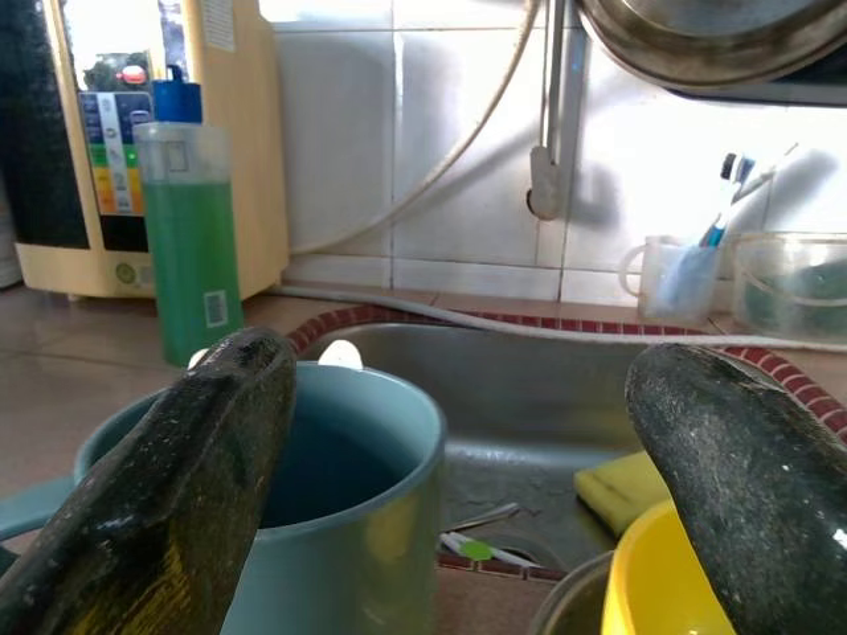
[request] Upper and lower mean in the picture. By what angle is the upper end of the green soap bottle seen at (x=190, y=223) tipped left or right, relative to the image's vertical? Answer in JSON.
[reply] {"direction": "left", "degrees": 7}
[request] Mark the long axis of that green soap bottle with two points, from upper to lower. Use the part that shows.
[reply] (x=171, y=70) and (x=208, y=363)
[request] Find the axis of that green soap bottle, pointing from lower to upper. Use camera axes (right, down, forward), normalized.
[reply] x=-0.02, y=-0.97, z=-0.25
